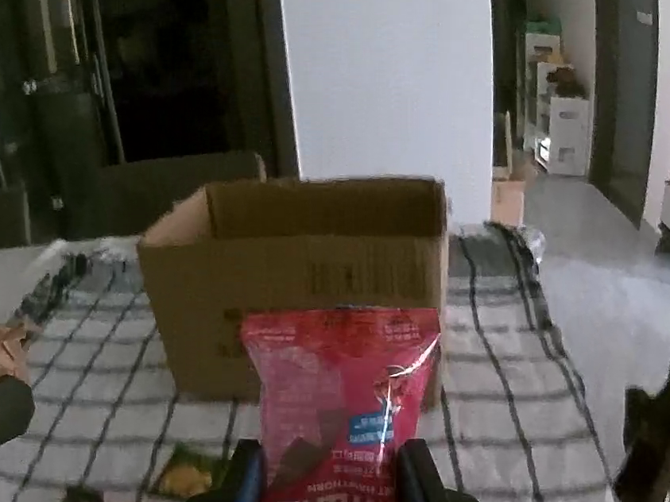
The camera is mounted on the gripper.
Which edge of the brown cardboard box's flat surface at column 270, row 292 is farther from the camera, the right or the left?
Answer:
left
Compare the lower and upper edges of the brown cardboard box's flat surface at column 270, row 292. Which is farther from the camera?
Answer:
lower
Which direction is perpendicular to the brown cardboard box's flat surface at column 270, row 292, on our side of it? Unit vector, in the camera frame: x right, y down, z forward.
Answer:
x=-0.19, y=0.44, z=-0.88
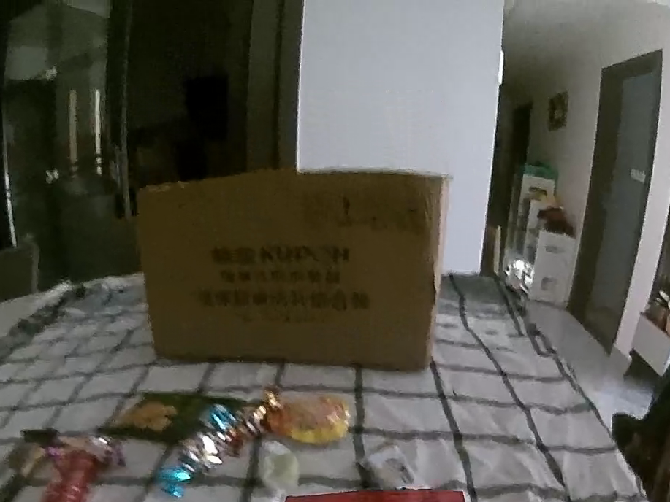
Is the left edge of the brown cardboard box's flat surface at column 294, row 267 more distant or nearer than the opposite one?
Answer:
more distant
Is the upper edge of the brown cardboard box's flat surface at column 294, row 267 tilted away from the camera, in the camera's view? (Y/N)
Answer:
N
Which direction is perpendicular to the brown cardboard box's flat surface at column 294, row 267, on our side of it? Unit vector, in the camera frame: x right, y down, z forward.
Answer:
x=-0.19, y=0.19, z=-0.96
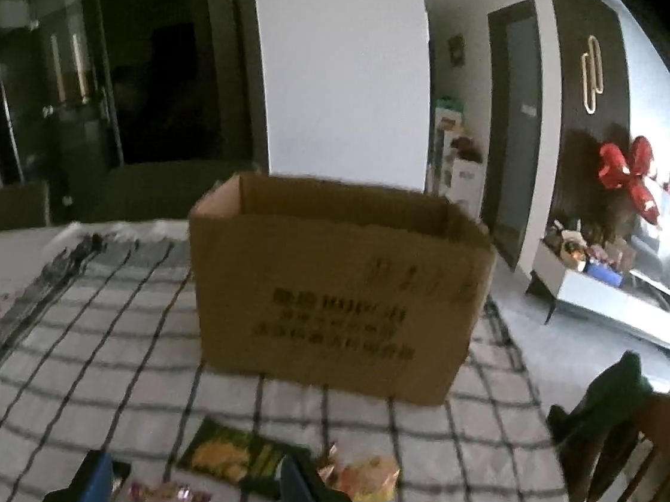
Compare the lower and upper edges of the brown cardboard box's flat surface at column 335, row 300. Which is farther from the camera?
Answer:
lower
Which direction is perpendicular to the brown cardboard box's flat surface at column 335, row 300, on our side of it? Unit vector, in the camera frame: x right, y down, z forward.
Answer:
x=-0.08, y=0.40, z=-0.91
